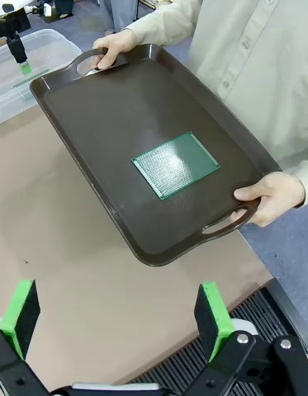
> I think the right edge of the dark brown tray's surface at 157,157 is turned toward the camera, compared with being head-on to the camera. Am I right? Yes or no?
no
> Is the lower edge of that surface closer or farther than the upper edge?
closer
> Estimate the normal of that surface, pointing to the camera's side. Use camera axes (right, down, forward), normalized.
x=0.17, y=-0.47, z=-0.87
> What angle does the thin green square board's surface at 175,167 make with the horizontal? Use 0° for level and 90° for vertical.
3 degrees
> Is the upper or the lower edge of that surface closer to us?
lower
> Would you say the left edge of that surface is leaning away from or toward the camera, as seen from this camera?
toward
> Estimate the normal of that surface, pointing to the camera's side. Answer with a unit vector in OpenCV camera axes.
x=0.16, y=-0.47, z=-0.87
